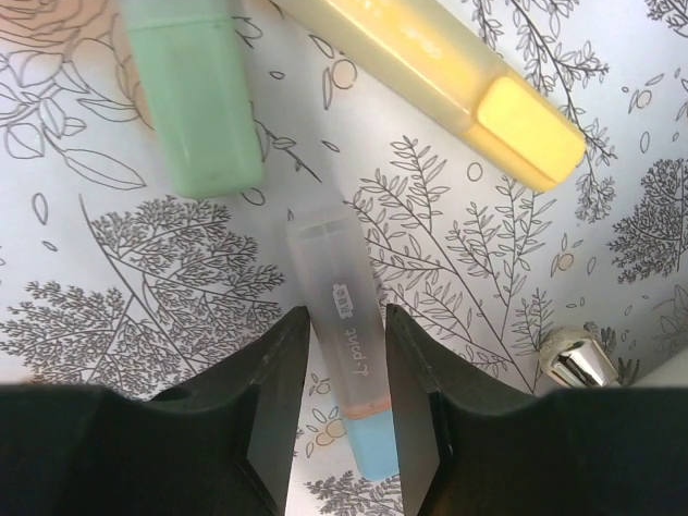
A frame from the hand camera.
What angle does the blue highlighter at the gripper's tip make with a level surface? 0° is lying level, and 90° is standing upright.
8°

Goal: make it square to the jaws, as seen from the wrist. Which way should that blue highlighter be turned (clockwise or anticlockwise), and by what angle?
Turn it 13° clockwise

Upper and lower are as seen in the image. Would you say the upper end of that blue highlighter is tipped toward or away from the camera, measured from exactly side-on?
Toward

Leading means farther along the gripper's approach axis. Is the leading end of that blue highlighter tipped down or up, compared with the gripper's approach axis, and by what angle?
62° up

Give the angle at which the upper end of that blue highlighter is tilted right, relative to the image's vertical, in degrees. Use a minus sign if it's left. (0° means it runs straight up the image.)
-13

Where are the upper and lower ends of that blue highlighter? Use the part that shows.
(321,210) and (383,479)

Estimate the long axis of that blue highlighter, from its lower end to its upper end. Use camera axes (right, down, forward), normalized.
(-0.20, -0.91, -0.35)

